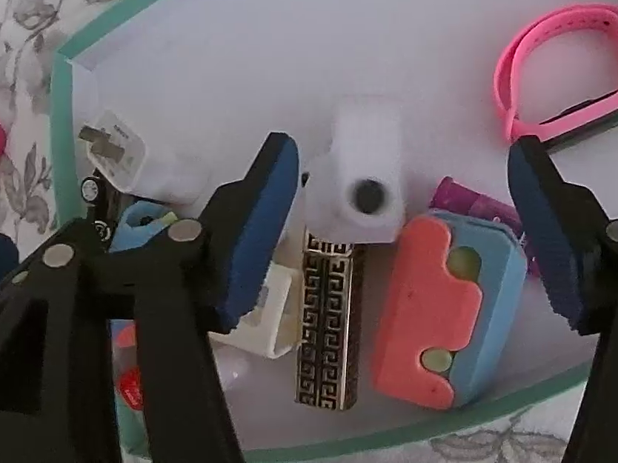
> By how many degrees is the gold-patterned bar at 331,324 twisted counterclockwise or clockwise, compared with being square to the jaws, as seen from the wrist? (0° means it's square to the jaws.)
Clockwise by 3°.
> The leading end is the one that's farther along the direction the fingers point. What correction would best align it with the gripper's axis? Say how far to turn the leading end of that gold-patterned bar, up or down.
Turn it down by 50°.
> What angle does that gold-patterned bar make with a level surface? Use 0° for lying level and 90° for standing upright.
1°.
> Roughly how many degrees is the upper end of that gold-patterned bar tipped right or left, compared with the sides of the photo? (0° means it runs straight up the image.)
Right by 3°.
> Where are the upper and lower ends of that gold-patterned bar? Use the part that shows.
335,237 and 327,410
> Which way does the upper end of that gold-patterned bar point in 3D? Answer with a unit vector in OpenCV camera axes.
(0.08, -1.00, -0.04)
